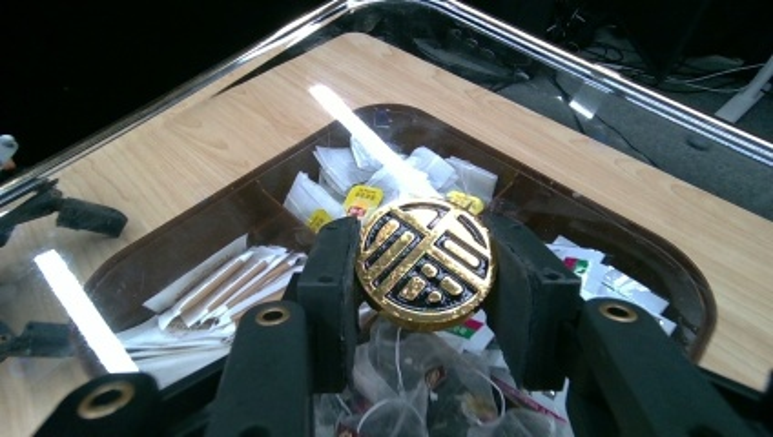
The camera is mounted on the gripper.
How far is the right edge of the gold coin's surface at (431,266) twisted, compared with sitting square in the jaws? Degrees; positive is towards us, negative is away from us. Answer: 5
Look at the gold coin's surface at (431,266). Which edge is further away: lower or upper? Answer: upper
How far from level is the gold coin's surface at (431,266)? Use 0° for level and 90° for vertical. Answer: 11°
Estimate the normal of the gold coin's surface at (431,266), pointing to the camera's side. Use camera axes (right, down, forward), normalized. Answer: (-0.08, -0.49, -0.87)
